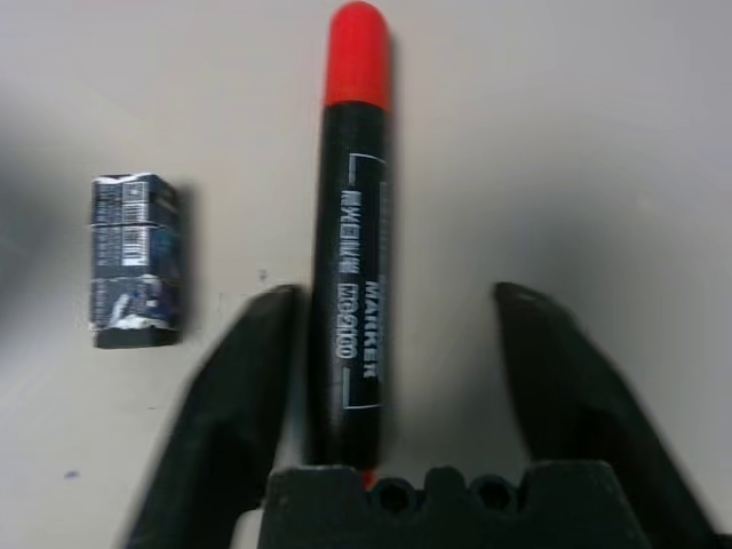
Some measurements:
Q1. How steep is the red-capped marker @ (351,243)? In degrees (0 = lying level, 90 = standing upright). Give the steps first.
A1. Ends: upper (360,1); lower (343,470)
Axis, lower to upper (right, down, forward): [0.03, -0.99, 0.15]
Up: [0.00, -0.16, -0.99]
Result: 1°

